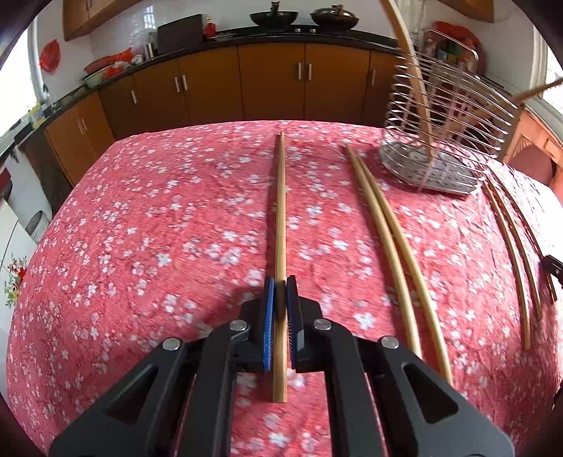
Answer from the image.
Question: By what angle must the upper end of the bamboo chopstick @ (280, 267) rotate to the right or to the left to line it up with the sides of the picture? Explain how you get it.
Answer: Ends: upper (281, 131); lower (280, 402)
Result: 0 degrees

